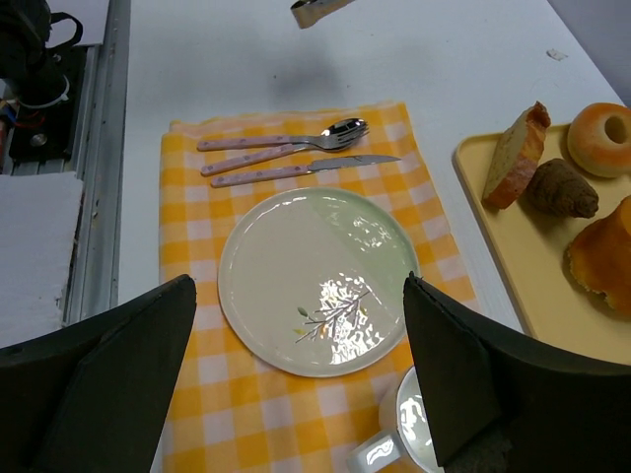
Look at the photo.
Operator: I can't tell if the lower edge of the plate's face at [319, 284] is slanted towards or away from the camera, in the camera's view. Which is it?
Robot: Towards.
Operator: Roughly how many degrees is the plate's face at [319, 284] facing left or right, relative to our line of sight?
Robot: Right by 3 degrees.
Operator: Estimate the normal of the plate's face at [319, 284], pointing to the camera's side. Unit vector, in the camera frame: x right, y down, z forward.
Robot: (0.04, -0.47, -0.88)
